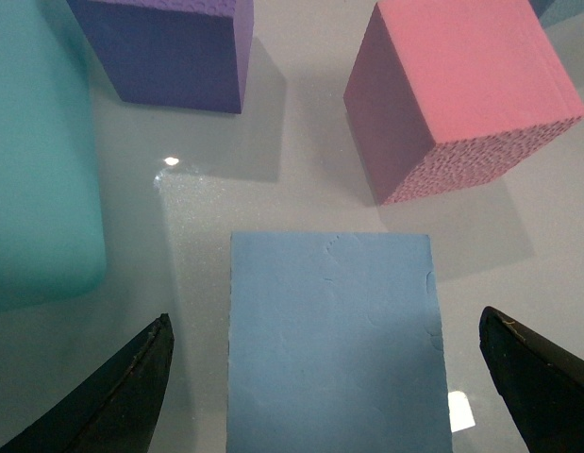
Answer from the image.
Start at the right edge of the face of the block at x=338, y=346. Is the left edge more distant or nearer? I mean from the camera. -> nearer
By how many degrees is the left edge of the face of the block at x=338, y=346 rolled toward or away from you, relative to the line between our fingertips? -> 2° toward
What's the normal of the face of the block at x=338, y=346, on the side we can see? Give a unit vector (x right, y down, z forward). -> (0.09, -0.31, -0.94)
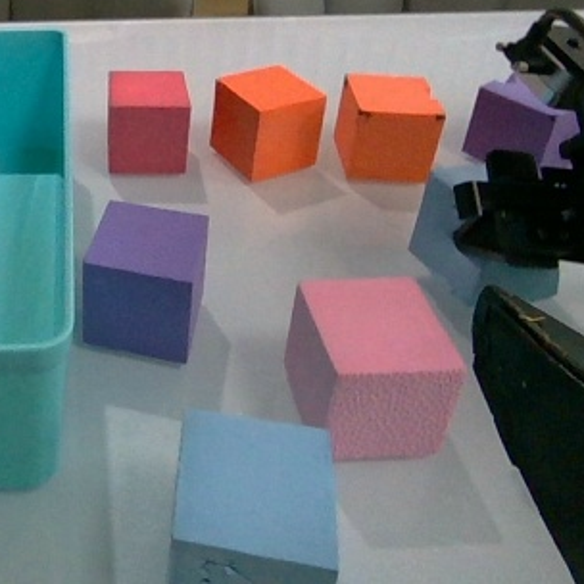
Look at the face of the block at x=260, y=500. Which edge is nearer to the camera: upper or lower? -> lower
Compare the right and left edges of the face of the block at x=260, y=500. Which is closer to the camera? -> left
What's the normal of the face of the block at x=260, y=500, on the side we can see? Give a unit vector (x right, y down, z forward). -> (0.15, -0.74, -0.66)
